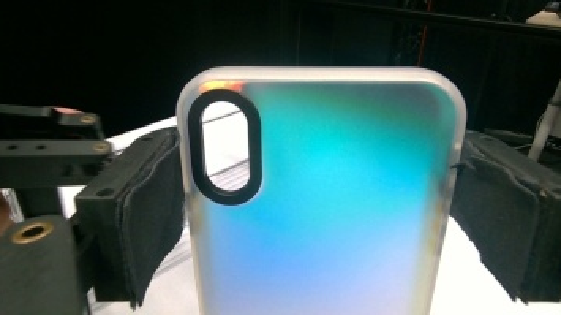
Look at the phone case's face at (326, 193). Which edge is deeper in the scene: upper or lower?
lower
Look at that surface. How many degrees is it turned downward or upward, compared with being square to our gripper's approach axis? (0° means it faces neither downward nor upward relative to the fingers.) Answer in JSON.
{"direction": "down", "degrees": 1}
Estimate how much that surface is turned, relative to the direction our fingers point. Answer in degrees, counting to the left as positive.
3
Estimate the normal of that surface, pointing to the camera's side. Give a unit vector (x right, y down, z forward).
x=-0.04, y=0.40, z=-0.92
